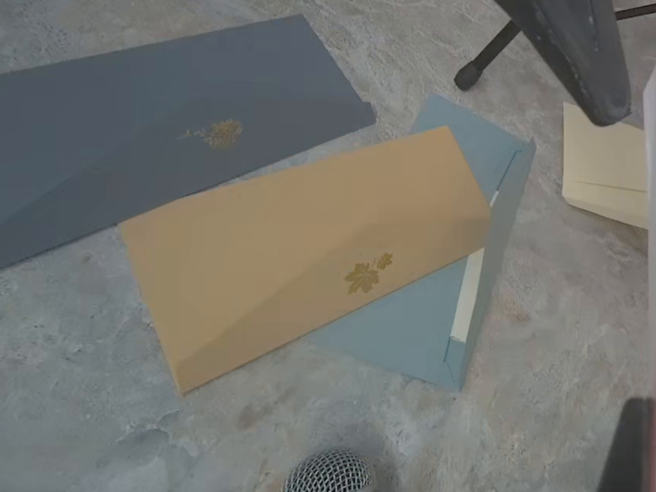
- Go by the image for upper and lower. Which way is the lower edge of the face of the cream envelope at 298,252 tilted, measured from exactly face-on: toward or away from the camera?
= Toward.
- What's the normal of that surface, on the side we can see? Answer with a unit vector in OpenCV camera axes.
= [0.13, -0.36, -0.92]
